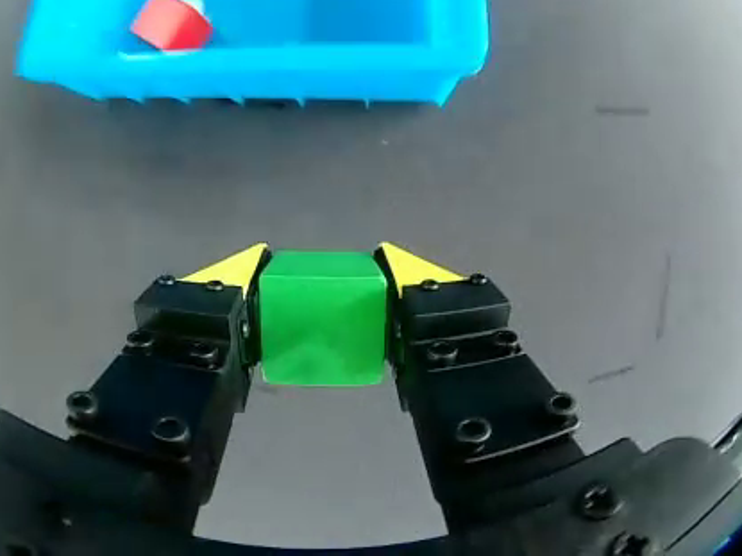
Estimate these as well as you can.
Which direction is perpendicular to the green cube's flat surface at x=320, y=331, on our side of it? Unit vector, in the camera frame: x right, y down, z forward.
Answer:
(0.09, 0.24, -0.97)
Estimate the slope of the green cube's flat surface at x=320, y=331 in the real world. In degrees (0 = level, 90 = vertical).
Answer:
7°.
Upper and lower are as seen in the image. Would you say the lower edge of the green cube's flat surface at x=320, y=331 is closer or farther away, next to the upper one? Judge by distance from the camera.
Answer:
Farther away.
